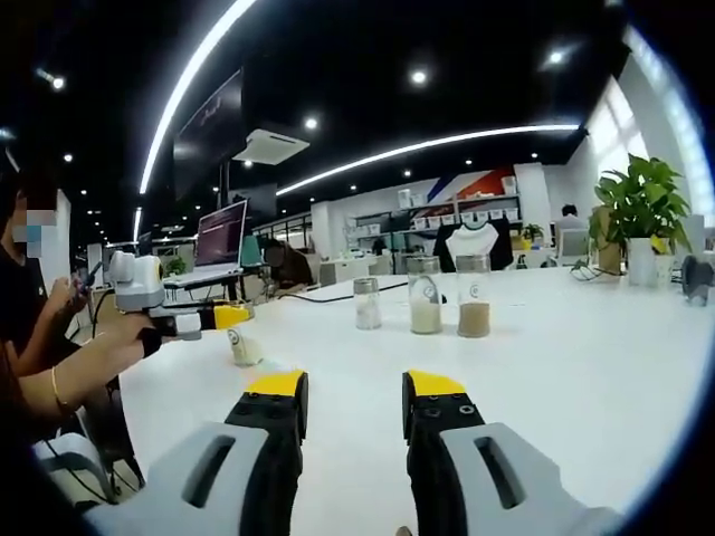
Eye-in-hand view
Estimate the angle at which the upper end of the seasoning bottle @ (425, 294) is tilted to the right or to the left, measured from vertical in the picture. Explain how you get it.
Ends: upper (422, 256); lower (426, 333)
Result: 3° left
